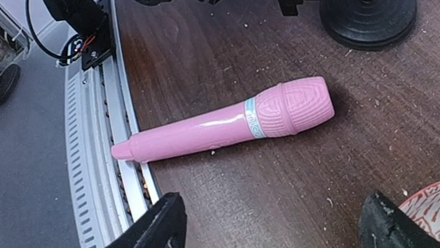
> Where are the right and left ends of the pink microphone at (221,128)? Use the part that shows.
(329,97) and (112,154)
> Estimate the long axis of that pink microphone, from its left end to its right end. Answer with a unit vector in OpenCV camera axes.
[0.87, -0.24, -0.43]
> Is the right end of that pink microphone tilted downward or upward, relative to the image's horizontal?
up
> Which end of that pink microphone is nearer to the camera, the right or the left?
right
